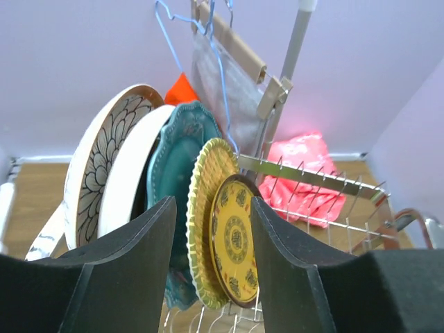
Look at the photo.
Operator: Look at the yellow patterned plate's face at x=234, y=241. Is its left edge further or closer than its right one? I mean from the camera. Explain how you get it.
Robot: Normal (right, down, forward): (0.84, -0.19, -0.50)
Result: closer
